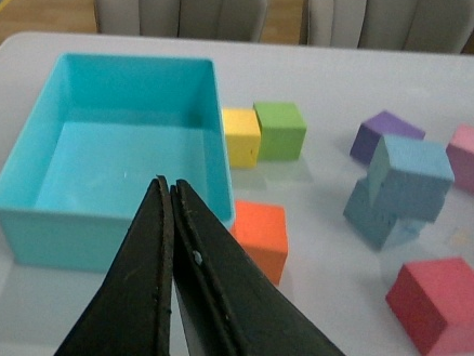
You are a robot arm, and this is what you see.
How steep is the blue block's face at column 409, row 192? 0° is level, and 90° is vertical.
90°.
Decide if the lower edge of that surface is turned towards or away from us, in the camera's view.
Away.
